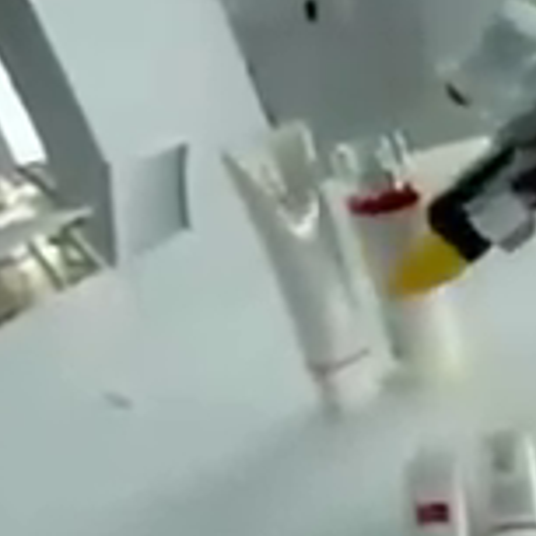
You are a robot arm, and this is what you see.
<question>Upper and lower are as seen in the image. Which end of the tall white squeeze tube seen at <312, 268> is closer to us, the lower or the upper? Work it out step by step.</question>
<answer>Ends: upper <259, 132>; lower <358, 409>
Axis, lower to upper (right, down, forward): (-0.32, -0.92, -0.24)
Result: Upper</answer>
